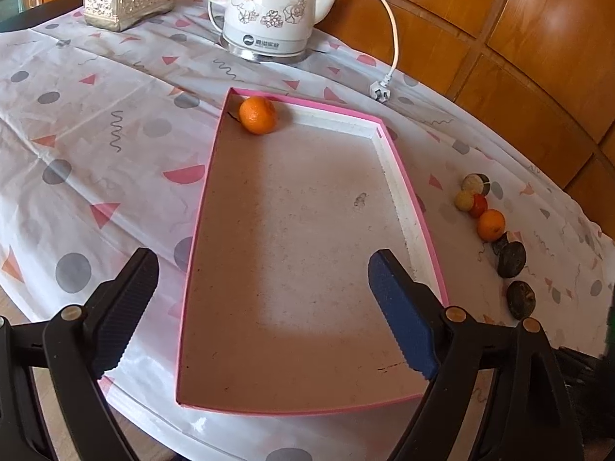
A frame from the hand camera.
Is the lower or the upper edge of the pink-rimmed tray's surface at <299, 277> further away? The upper edge
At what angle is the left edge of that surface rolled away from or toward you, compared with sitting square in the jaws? 11° toward me
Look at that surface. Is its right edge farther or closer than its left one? Farther
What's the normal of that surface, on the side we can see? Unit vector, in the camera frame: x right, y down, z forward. (0.31, -0.53, -0.79)
